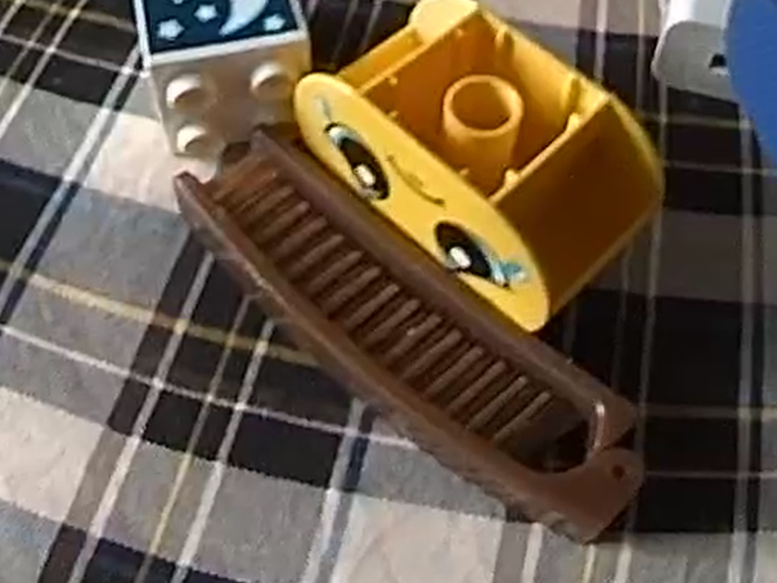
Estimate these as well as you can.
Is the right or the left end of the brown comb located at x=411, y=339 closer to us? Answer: right
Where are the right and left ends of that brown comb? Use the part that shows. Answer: x=628, y=505 and x=207, y=150
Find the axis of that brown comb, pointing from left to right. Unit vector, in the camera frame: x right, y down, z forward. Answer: (0.71, 0.66, -0.23)
